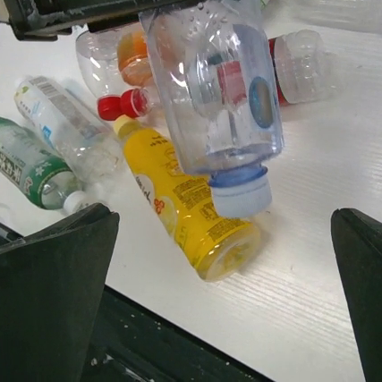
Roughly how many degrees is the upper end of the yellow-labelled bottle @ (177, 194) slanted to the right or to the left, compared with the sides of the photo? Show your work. Ends: upper (119, 117); lower (234, 271)
Result: 37° left
